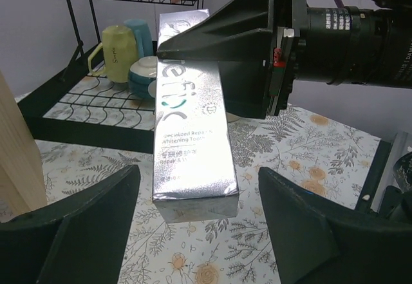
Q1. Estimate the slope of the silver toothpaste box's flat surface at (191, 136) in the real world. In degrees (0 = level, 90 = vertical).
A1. 17°

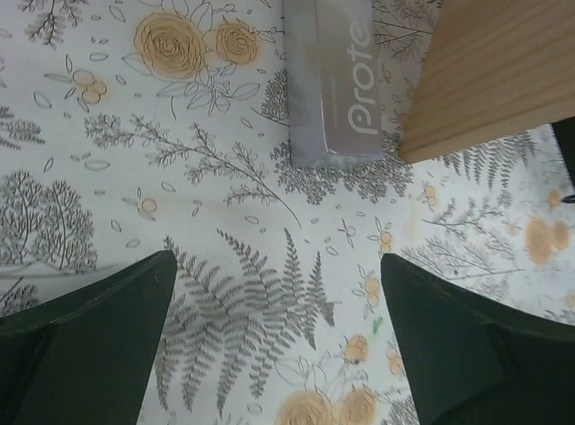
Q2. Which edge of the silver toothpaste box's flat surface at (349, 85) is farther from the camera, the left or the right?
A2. right

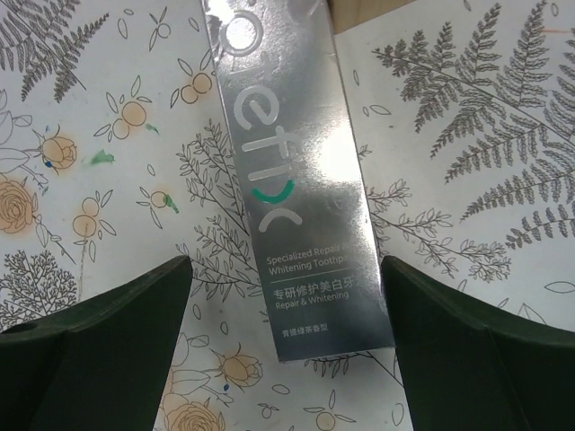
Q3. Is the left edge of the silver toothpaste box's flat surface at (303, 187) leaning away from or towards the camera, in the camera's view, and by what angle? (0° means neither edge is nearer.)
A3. 5° away

